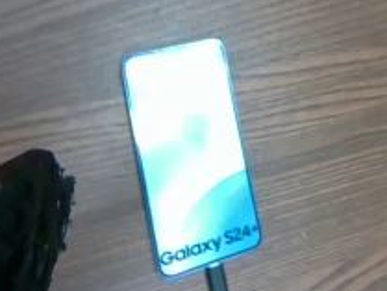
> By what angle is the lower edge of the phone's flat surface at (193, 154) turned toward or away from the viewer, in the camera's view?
3° away from the viewer
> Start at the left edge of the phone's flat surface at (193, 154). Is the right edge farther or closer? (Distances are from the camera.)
Farther
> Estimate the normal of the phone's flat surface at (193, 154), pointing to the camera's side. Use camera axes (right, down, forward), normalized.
(0.15, 0.03, -0.99)
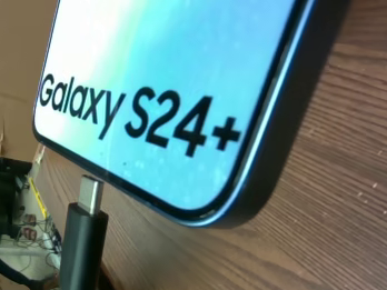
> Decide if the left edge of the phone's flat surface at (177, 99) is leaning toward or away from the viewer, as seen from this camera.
Away from the viewer
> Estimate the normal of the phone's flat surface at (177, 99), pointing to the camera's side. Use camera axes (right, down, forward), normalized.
(-0.64, -0.19, -0.75)
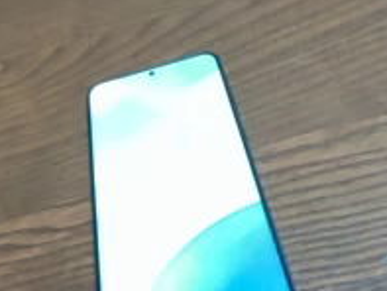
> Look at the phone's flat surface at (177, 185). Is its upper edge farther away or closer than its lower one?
Farther away
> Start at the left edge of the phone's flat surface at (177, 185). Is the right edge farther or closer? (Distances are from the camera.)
Closer
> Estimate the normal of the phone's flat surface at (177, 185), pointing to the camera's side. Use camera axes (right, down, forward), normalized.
(-0.21, -0.64, -0.74)
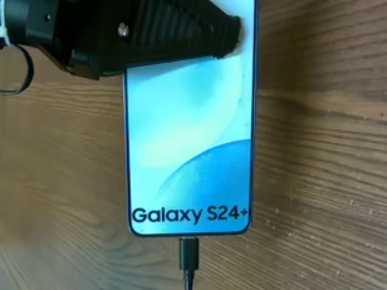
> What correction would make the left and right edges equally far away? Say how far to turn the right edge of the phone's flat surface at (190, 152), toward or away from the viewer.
Turn it 5° toward the viewer
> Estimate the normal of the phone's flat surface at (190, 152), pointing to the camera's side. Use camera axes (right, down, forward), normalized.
(0.09, 0.01, -1.00)
